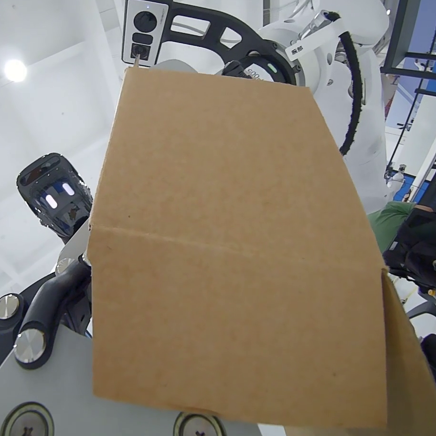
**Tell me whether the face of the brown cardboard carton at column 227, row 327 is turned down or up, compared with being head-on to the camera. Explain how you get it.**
Normal (right, down, forward): [0.34, 0.17, -0.93]
Result: down

